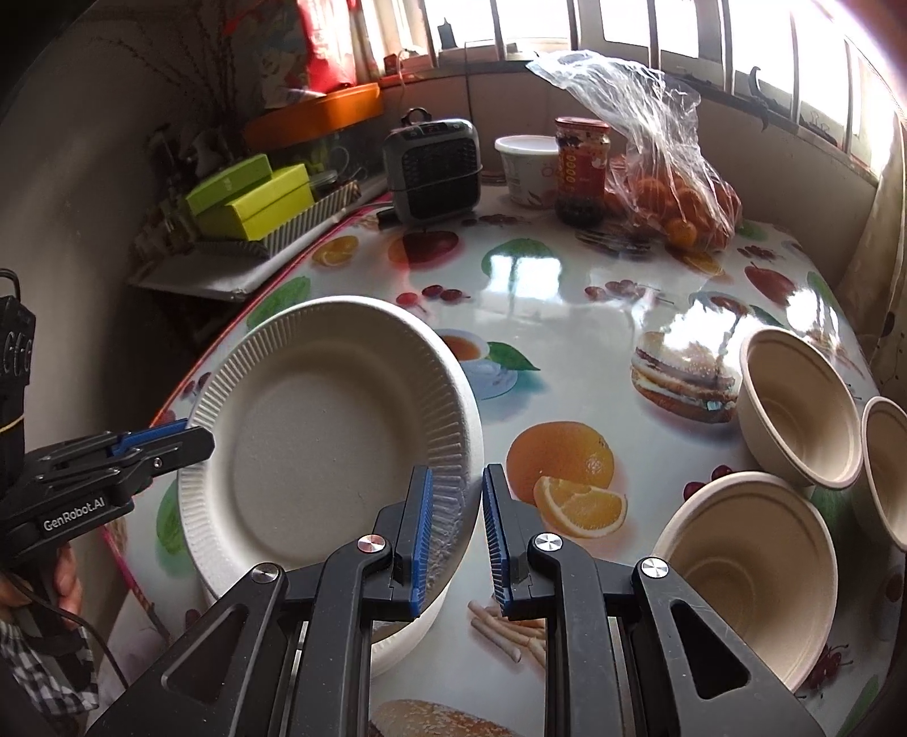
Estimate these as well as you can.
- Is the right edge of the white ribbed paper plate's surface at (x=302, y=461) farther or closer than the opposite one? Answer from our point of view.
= Closer
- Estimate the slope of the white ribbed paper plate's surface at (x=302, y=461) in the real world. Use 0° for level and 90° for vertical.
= 16 deg
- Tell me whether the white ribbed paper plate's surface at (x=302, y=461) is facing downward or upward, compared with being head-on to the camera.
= Up
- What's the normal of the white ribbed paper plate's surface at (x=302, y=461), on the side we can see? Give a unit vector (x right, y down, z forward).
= x=-0.15, y=-0.43, z=-0.89
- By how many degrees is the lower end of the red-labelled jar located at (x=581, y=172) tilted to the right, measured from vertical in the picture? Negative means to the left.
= -1
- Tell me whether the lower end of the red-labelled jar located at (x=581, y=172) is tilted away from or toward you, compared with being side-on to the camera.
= Away
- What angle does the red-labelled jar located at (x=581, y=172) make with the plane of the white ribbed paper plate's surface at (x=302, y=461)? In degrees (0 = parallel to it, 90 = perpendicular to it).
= 73 deg
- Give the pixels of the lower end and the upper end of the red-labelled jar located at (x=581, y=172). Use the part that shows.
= (x=579, y=226) and (x=581, y=117)
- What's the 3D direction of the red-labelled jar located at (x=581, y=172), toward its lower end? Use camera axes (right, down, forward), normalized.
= x=0.13, y=0.67, z=0.73
